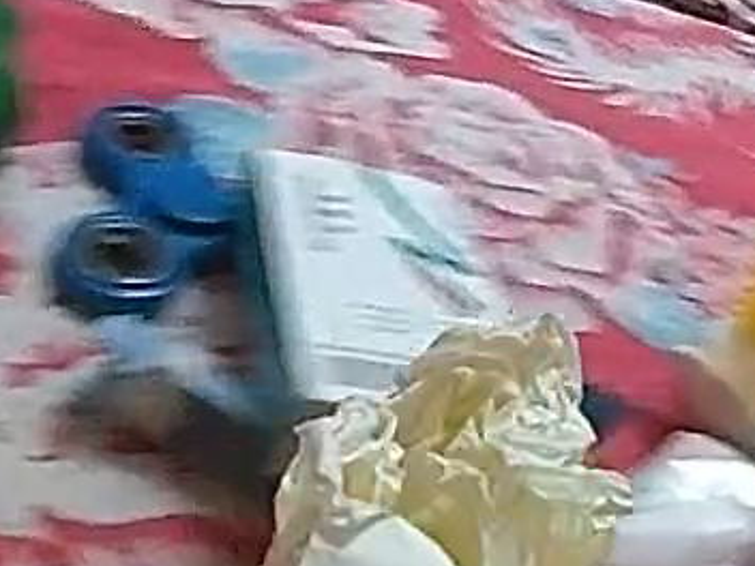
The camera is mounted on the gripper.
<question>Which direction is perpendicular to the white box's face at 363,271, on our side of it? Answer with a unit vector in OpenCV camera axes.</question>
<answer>(0.31, -0.80, -0.51)</answer>
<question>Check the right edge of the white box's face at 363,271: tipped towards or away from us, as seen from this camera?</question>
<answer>away</answer>
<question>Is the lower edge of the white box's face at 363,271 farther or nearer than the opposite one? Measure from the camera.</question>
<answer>nearer</answer>
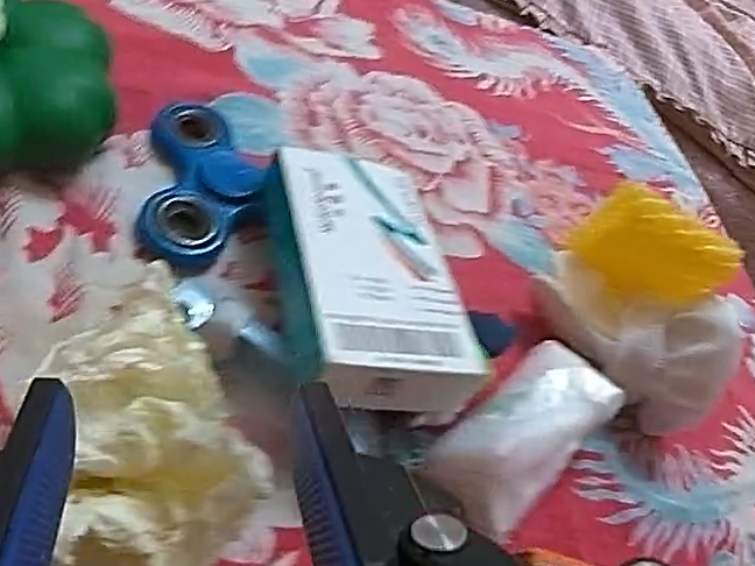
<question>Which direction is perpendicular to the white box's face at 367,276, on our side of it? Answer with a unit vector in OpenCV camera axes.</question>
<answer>(0.41, -0.66, -0.63)</answer>
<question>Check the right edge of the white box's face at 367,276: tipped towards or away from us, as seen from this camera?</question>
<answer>away</answer>
